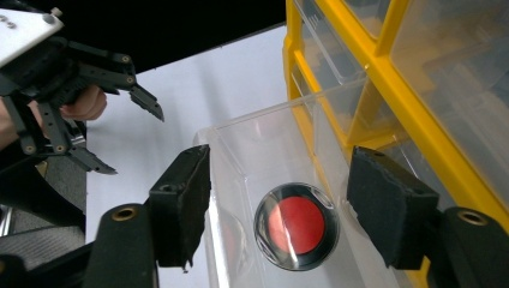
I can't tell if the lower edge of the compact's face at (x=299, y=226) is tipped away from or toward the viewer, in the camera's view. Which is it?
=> toward the viewer
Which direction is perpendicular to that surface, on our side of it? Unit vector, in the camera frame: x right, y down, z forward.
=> x=-0.16, y=-0.47, z=-0.87
